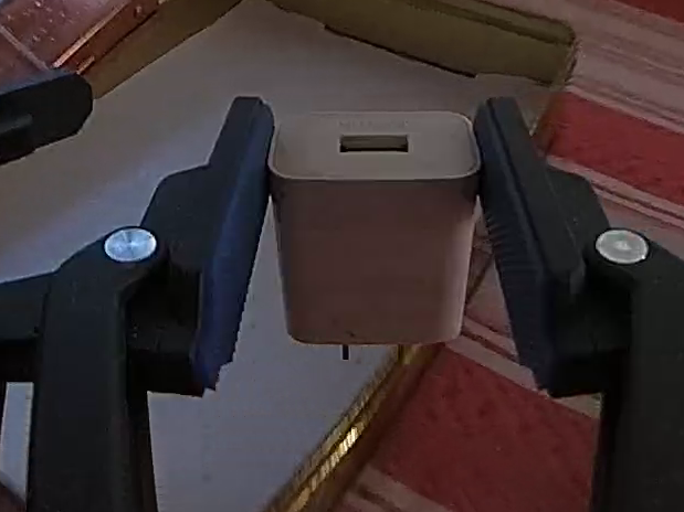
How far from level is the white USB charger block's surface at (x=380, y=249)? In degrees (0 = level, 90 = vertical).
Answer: 86°
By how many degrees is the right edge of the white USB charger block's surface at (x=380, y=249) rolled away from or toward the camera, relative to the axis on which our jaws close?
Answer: Toward by 1°
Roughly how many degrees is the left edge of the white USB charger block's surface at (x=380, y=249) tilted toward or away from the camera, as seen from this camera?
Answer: 0°
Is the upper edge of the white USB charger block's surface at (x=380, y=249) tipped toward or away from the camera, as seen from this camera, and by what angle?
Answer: Toward by 46°
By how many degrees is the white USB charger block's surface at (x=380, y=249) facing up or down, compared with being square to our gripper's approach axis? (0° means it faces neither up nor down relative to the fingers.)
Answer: Down by 5°
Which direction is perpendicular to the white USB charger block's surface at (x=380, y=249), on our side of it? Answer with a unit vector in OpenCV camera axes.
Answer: (-0.05, 0.72, -0.69)
